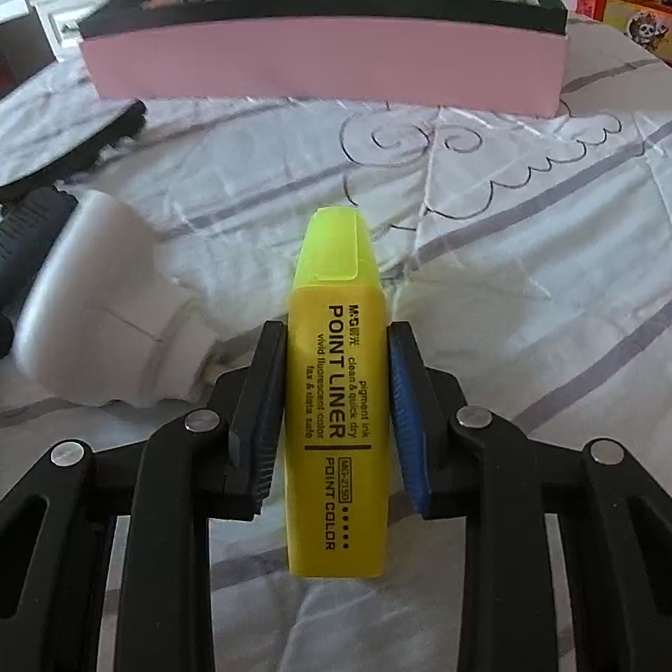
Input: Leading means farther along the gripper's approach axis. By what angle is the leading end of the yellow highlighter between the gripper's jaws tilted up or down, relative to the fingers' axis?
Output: 44 deg up
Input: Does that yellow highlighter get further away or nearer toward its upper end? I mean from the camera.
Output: further away
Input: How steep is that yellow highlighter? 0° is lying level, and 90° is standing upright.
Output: 13 deg
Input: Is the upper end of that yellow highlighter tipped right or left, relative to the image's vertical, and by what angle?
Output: 1 deg left
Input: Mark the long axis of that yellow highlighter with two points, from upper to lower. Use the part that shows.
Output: <332, 205> and <337, 580>
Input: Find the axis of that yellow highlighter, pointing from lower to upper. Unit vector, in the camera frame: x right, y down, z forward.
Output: (-0.02, -0.96, 0.29)
